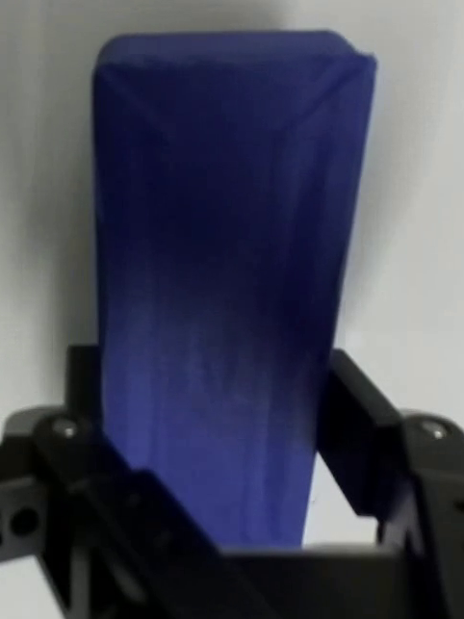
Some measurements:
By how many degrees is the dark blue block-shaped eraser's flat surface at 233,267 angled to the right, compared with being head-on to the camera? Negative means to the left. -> 8
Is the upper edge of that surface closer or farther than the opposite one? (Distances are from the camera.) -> Closer.
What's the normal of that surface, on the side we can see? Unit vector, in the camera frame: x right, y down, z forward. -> (0.13, 0.39, -0.91)
